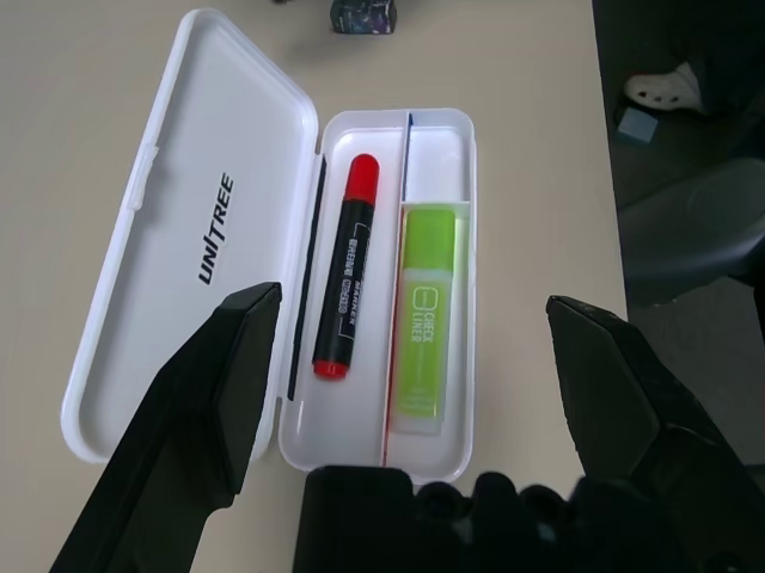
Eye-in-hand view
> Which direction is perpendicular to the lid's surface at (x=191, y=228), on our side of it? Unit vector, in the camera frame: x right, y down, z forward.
[0.85, -0.11, -0.52]
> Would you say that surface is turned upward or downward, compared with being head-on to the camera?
up
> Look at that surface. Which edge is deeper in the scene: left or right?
right
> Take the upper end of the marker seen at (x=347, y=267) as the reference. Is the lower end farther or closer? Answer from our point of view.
closer
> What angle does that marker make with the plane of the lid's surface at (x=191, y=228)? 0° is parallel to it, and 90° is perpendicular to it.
2 deg
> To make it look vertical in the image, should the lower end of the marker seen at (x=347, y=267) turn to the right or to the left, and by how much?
turn it right by 11 deg
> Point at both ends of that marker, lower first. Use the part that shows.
(x=326, y=378) and (x=368, y=154)
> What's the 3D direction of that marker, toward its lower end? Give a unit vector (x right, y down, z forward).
[-0.14, 0.92, -0.36]
